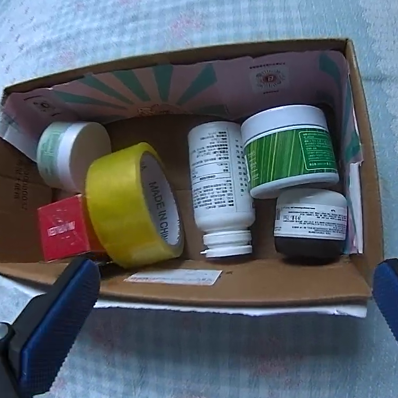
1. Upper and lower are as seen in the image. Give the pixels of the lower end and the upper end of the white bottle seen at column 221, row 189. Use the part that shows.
column 232, row 257 and column 210, row 122
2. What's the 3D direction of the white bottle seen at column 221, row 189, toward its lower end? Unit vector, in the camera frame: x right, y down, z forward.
[0.14, 0.98, -0.10]
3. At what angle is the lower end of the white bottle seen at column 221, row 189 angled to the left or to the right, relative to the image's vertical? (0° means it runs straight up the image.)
9° right
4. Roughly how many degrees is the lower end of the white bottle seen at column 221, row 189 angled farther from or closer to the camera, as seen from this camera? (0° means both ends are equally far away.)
7° closer
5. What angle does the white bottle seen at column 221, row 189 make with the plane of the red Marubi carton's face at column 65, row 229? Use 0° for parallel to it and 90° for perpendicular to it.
4°
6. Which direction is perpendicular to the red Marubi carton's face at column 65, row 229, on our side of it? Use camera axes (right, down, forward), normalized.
[-0.21, -0.13, -0.97]
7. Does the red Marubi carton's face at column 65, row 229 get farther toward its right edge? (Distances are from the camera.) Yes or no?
No
